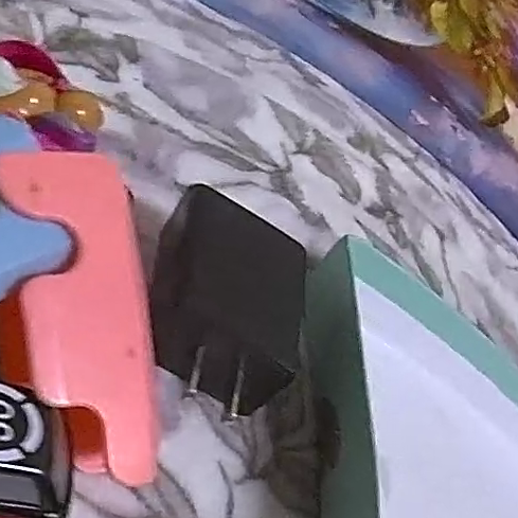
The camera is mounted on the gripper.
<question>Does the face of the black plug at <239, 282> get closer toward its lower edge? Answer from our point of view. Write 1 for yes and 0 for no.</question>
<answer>1</answer>
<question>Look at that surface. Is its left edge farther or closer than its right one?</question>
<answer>Closer.</answer>
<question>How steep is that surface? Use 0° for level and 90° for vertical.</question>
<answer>6°.</answer>
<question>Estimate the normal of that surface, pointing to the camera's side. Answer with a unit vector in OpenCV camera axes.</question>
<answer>(0.52, -0.59, -0.61)</answer>
